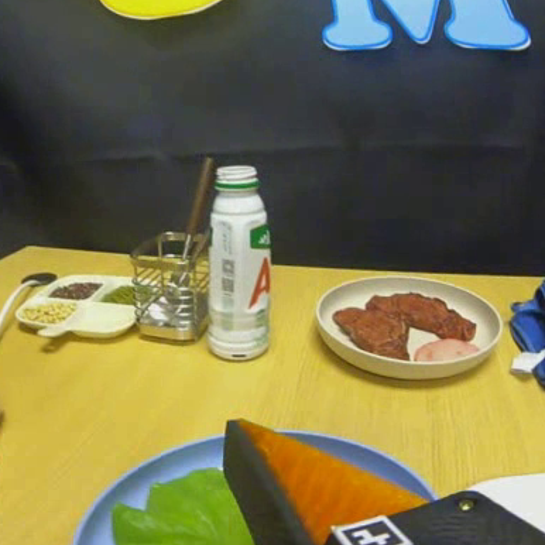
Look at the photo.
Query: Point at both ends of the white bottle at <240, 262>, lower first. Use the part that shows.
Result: <236, 359> and <238, 165>
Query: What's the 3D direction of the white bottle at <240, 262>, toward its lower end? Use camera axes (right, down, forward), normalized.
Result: (-0.03, 0.96, 0.27)
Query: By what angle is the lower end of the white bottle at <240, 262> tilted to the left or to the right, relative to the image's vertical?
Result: 1 degree left
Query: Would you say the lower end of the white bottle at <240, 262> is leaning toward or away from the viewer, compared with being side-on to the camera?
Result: Away
